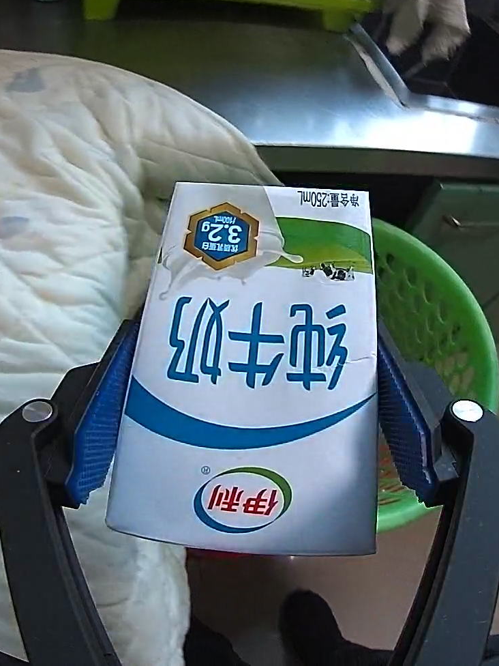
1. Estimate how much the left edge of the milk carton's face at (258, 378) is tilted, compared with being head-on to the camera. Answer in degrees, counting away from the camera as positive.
2
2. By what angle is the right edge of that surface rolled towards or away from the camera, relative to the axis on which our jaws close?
towards by 3°
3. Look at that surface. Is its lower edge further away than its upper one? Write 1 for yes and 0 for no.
0
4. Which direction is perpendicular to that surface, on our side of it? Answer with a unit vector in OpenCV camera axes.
(-0.05, -0.34, -0.94)
